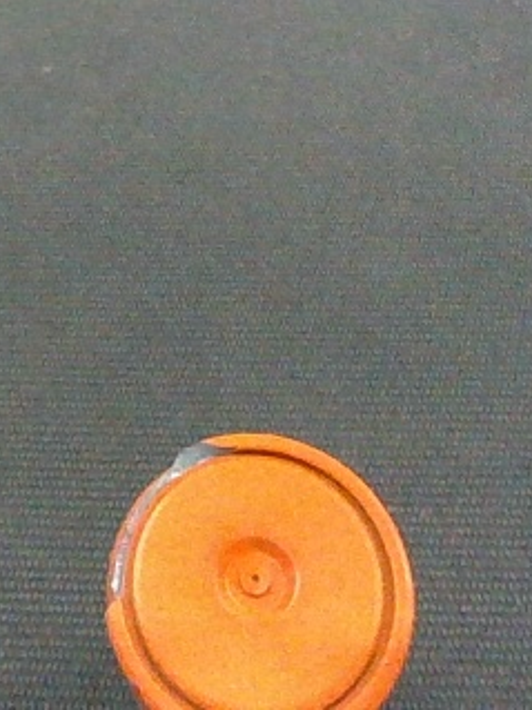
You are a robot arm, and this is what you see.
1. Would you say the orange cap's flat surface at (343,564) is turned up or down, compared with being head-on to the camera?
Up
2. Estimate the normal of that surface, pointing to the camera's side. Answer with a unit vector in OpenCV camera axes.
(0.05, -0.49, -0.87)
